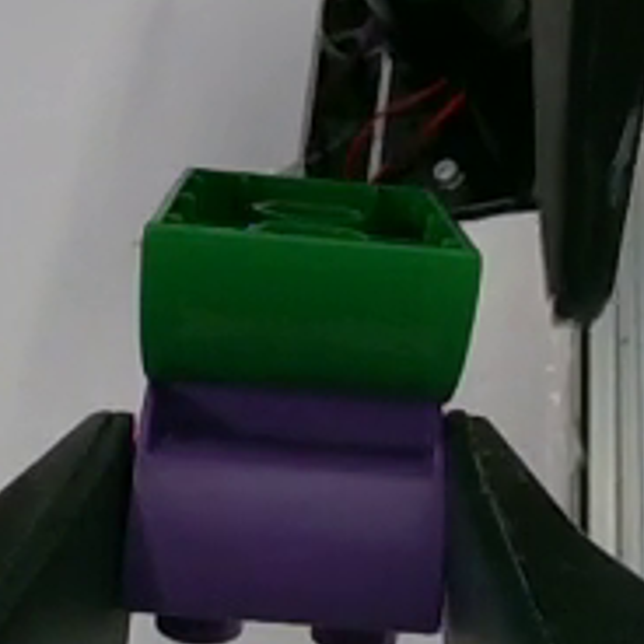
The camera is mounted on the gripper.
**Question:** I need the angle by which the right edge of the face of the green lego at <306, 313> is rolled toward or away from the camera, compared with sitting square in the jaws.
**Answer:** 1 degree toward the camera

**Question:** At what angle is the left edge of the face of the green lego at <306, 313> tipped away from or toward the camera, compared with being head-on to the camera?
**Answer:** 3 degrees away from the camera

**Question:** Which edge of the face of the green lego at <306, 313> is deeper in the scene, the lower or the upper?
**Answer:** the lower edge

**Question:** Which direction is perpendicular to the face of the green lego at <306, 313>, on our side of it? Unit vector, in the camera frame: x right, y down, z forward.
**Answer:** x=-0.04, y=0.49, z=-0.87

